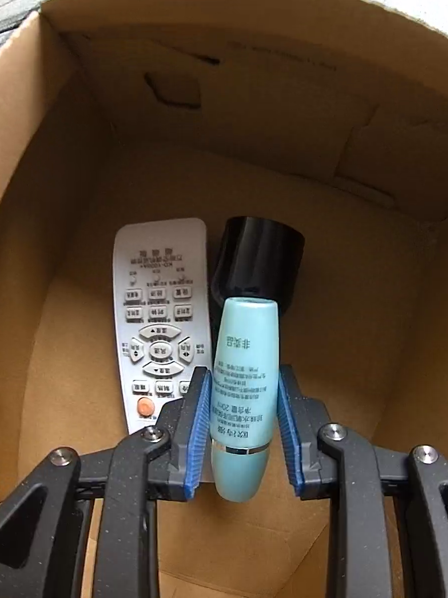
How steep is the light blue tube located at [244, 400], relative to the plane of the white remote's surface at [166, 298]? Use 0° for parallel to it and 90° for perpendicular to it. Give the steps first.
Ends: upper [252, 298]; lower [236, 501]
Axis, lower to upper (right, down, forward): [0.07, -1.00, 0.01]
Other normal: [-0.12, 0.00, -0.99]
Result: 1 deg.
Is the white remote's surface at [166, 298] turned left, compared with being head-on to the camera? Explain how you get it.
Normal (right, down, forward): [-0.12, 0.00, -0.99]
Result: Yes.
